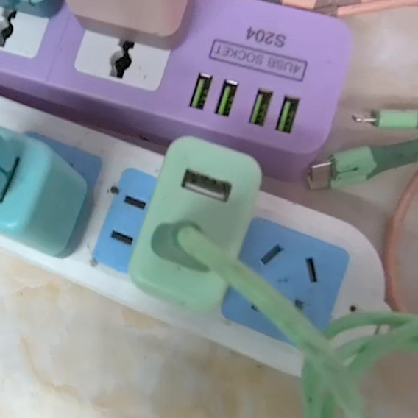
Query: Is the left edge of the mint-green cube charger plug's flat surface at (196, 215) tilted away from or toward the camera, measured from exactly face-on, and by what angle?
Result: Toward the camera by 2°
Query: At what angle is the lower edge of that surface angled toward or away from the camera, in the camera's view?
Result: Toward the camera by 10°
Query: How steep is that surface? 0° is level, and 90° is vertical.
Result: 5°
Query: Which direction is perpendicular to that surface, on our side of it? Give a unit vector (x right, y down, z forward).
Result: (0.07, -0.19, -0.98)
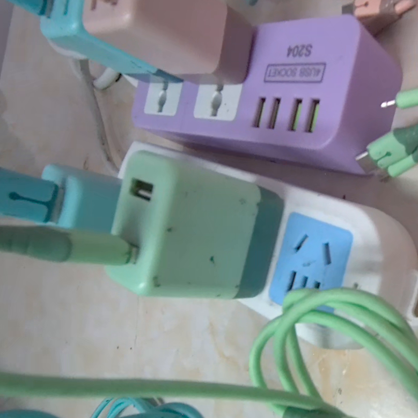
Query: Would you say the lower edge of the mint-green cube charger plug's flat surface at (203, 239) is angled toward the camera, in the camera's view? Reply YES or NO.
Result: NO
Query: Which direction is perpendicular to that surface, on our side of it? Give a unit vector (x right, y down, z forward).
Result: (0.48, 0.20, -0.85)
